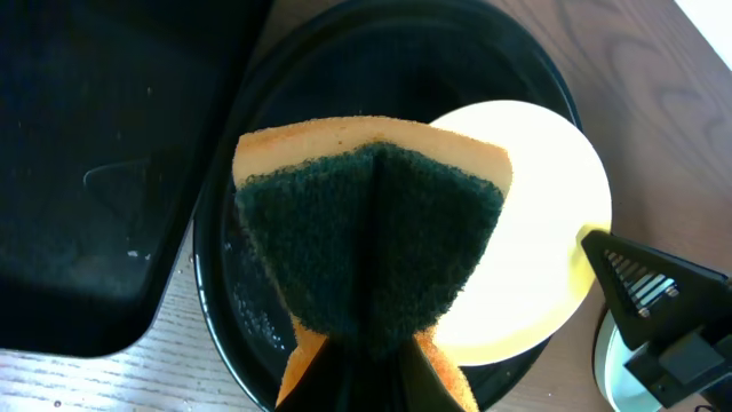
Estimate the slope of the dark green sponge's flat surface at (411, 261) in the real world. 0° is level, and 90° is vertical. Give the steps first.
Normal (right, down, forward): (-0.01, 0.31, -0.95)
Up: (0.44, 0.12, -0.89)
Result: 28°.
